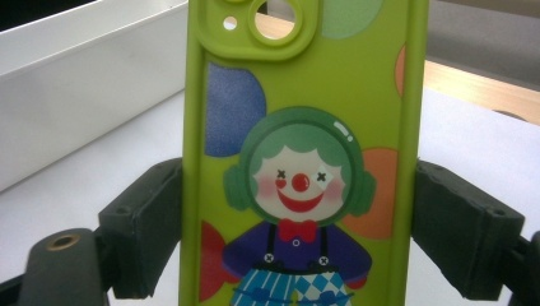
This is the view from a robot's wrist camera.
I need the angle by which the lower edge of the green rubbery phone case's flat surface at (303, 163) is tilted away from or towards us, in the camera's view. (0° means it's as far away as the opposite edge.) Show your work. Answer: Normal (right, down, forward): x=-0.03, y=0.05, z=-1.00
Result: 5° away
